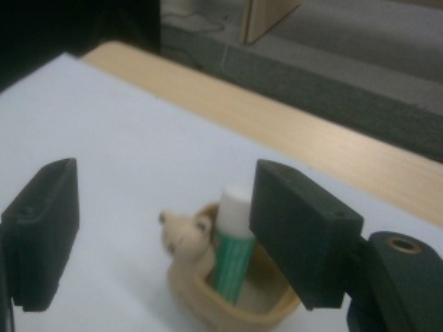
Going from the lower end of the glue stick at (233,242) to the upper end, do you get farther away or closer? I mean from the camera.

closer

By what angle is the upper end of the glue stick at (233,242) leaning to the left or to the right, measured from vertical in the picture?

5° to the right

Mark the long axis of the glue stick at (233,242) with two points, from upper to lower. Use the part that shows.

(237,185) and (228,303)

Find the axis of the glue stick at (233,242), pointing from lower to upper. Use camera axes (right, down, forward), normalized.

(0.06, -0.96, -0.26)

